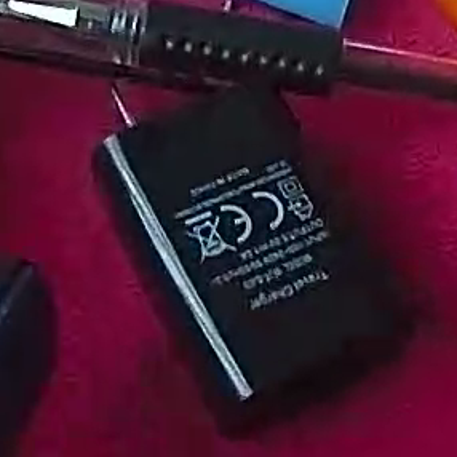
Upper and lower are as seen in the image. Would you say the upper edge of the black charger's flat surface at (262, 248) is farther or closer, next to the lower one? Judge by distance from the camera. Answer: farther
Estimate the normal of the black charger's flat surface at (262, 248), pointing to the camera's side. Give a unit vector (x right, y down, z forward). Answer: [0.02, -0.40, -0.92]
